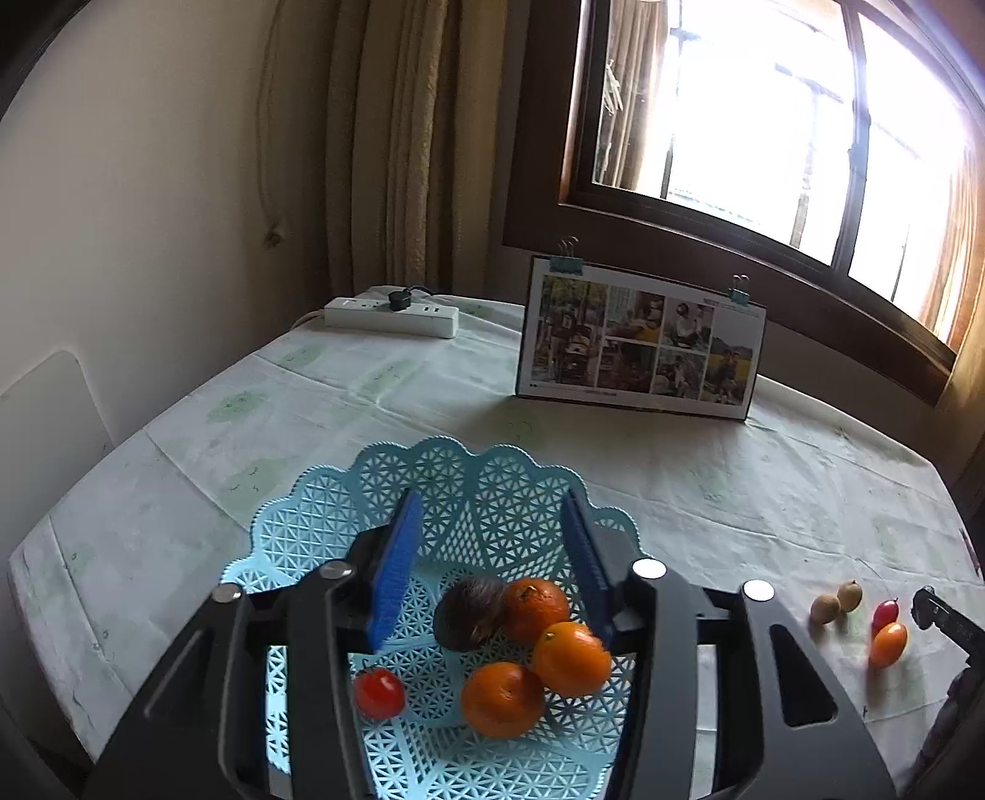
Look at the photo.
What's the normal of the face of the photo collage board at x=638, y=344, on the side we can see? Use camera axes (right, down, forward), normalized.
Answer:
[0.00, 0.27, -0.96]
